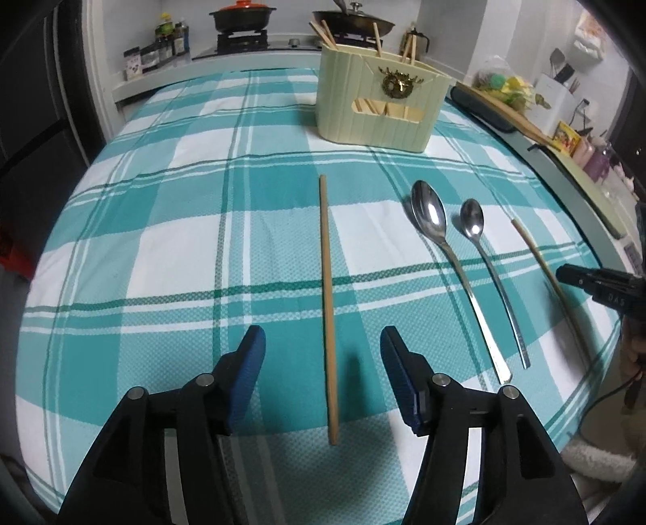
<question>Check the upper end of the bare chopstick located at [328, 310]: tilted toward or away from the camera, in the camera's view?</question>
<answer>away</answer>
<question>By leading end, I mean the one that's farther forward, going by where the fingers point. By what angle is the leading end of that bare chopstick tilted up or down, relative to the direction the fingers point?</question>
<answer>up by 40°</answer>
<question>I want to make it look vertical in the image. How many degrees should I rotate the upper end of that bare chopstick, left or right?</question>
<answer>turn it right by 3°</answer>
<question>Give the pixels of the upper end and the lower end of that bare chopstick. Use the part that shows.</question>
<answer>[321, 175] and [333, 444]</answer>
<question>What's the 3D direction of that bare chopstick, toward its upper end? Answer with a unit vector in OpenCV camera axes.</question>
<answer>x=-0.03, y=-0.82, z=0.58</answer>
